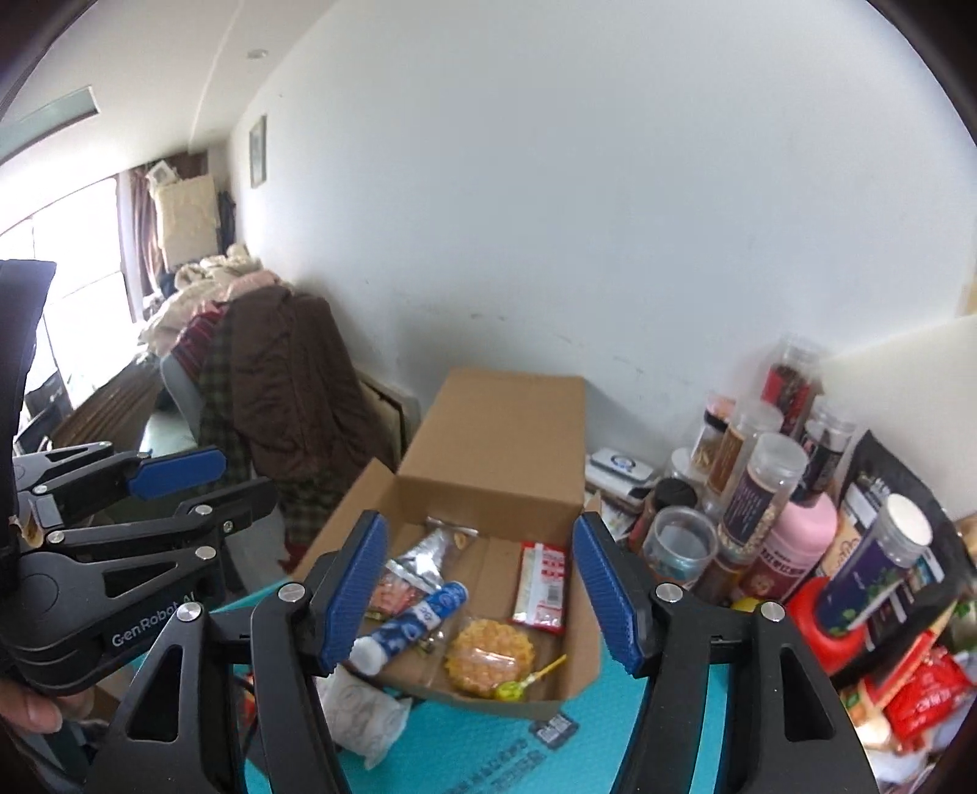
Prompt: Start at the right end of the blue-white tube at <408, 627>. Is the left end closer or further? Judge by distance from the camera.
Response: closer

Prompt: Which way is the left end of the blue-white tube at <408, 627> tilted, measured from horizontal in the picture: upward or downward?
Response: down

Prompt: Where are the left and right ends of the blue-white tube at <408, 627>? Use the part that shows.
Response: <351, 665> and <464, 587>

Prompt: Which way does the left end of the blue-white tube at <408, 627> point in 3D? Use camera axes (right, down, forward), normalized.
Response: [-0.45, -0.02, -0.89]

